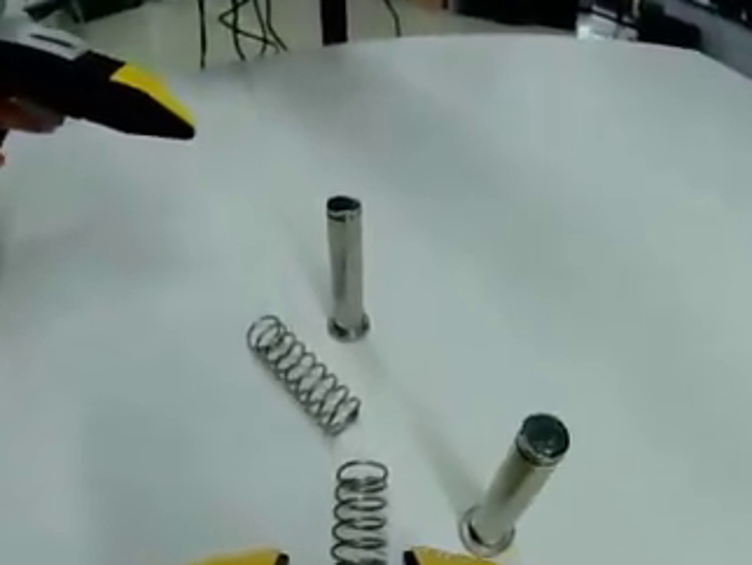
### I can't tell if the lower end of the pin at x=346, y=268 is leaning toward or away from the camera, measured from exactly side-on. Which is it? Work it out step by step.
Ends: lower x=349, y=339; upper x=343, y=196
Axis, upper to lower (right, down, forward): (-0.01, 0.74, 0.67)
Result: Away from the camera

